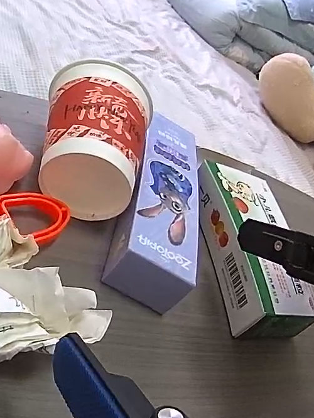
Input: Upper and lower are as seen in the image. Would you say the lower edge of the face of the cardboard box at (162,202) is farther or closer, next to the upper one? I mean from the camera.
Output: Closer.
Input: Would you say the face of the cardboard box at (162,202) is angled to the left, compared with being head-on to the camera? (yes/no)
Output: No.
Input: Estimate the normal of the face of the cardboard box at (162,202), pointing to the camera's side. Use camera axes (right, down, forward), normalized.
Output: x=0.52, y=-0.63, z=-0.57
